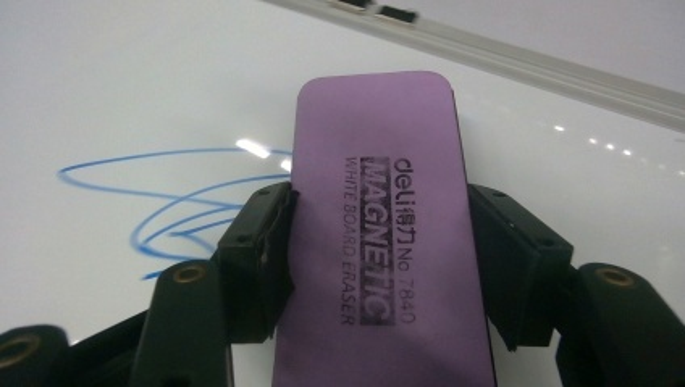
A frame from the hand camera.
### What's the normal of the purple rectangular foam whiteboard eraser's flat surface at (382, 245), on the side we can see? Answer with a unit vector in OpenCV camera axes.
x=-0.12, y=-0.35, z=-0.93

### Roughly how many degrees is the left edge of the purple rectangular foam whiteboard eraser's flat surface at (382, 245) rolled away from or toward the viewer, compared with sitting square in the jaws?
7 degrees away.

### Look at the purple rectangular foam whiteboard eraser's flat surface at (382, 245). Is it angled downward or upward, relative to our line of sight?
Up.

